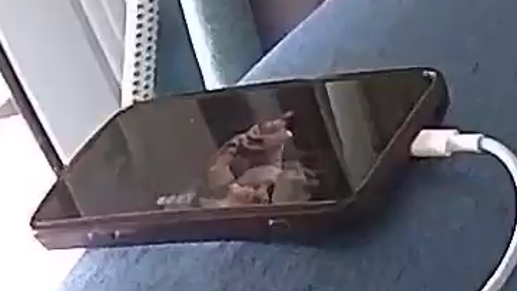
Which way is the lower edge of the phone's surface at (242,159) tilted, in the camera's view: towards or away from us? towards
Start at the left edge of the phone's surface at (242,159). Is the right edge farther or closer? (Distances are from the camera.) closer
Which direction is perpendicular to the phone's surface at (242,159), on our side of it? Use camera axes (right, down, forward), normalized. x=-0.39, y=-0.79, z=-0.47
